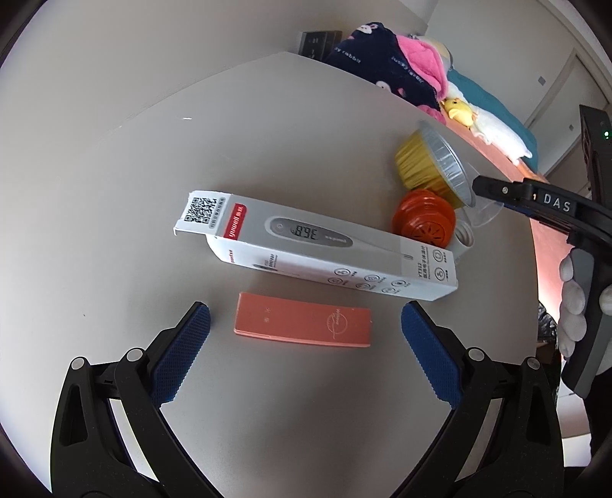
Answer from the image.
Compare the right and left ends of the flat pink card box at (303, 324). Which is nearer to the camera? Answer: The left end.
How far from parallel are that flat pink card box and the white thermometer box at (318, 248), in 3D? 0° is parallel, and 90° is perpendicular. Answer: 4 deg.
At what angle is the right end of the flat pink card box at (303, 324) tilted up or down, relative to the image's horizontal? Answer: Down by 7 deg.
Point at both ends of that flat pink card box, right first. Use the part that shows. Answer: (371, 330) and (235, 313)
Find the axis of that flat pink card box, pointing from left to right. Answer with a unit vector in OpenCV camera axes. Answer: [0.97, 0.18, 0.14]
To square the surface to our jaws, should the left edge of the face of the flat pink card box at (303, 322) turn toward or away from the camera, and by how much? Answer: Turn it away from the camera by 11 deg.
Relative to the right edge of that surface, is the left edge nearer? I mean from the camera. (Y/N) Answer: Y
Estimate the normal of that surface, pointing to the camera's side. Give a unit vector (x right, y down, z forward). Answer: [0.21, -0.41, -0.89]
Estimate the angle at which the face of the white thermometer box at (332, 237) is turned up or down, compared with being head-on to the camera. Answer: Up by 27 deg.
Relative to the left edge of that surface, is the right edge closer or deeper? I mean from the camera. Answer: Deeper.
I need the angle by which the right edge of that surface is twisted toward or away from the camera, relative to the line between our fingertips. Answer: Away from the camera by 10 deg.
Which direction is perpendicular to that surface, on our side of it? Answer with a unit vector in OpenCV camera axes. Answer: [0.19, -0.38, -0.90]
